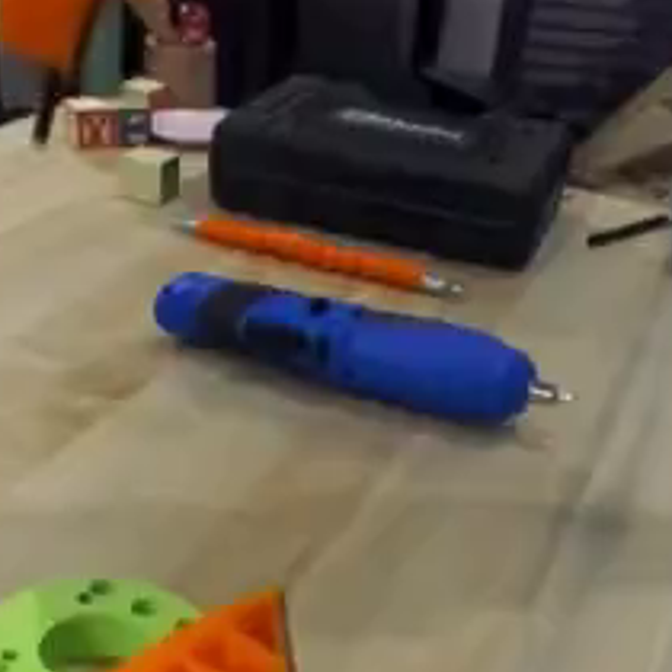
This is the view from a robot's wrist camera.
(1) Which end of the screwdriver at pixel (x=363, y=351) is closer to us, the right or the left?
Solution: Right.
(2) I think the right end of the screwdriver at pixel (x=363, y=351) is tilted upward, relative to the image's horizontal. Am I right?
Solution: No.
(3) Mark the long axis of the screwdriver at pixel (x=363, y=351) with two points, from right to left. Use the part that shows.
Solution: (x=569, y=404) and (x=156, y=298)
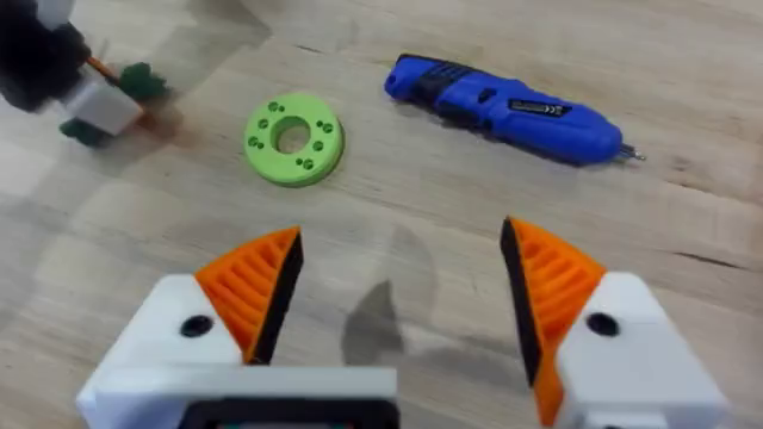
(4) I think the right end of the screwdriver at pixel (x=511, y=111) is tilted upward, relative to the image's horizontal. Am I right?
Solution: No.
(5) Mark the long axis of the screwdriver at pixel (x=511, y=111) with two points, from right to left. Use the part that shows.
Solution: (x=644, y=161) and (x=390, y=67)
